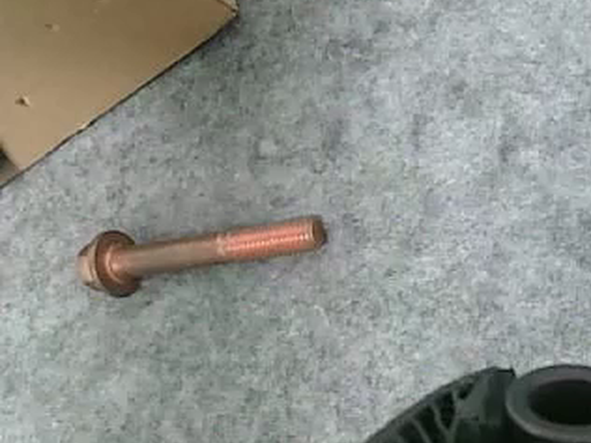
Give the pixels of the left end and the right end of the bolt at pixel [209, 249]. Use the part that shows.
[79, 271] and [326, 230]

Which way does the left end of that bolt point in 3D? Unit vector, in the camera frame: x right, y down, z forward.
x=-0.84, y=0.16, z=0.51

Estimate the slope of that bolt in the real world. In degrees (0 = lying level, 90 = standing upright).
2 degrees

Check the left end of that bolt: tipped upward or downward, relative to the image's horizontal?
Down

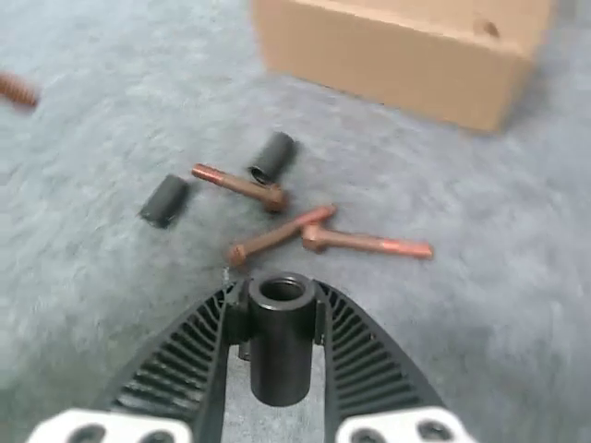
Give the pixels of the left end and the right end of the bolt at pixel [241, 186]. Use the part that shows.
[192, 168] and [287, 203]

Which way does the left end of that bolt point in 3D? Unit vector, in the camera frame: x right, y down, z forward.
x=-0.84, y=-0.33, z=0.44

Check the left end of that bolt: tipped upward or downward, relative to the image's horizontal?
Up

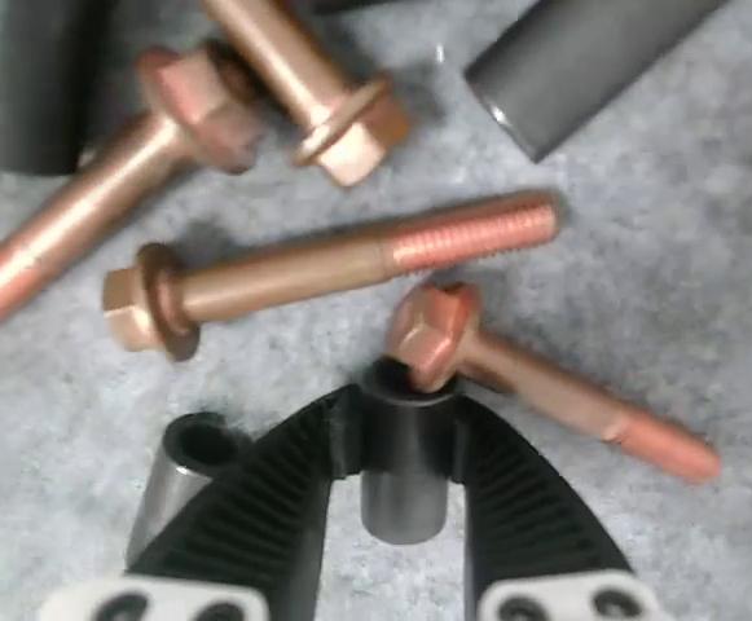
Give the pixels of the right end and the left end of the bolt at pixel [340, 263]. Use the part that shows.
[556, 211] and [107, 320]

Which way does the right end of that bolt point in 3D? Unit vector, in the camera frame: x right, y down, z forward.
x=0.97, y=-0.23, z=-0.10

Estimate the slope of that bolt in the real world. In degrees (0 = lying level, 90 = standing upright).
4 degrees

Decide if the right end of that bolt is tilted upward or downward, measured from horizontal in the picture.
Up

